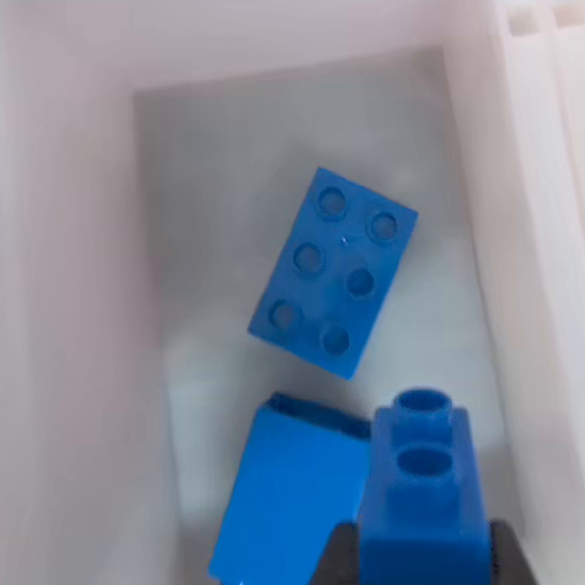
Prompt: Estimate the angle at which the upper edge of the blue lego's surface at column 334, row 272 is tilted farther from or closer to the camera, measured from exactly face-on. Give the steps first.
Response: Normal (right, down, forward): [-0.15, -0.02, -0.99]
Result: Farther from the camera by 3 degrees.

